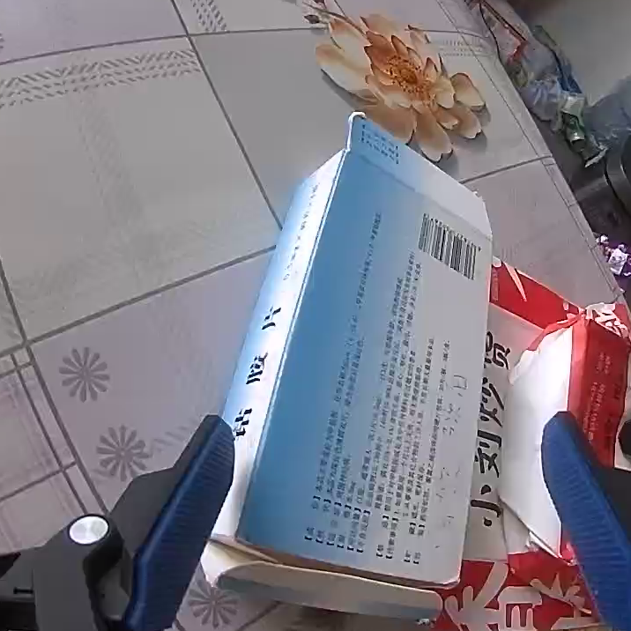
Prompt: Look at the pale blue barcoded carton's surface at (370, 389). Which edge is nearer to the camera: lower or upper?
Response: Lower.

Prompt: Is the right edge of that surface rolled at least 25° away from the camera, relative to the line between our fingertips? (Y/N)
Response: Y

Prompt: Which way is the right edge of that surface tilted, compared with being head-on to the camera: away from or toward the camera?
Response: Away.

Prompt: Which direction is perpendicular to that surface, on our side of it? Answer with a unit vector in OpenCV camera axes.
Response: (0.48, -0.30, -0.82)

